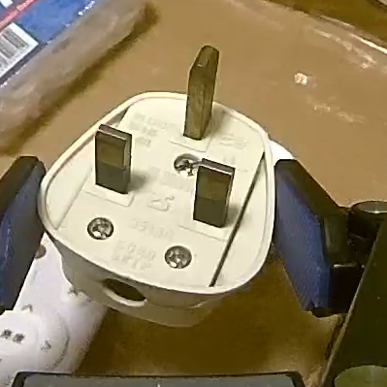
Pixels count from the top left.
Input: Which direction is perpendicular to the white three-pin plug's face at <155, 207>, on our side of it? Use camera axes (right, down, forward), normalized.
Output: x=0.12, y=-0.62, z=-0.77
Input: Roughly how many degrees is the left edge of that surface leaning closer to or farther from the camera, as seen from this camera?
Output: 6 degrees closer.
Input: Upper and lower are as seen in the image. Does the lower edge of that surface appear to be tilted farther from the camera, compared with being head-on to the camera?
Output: No.
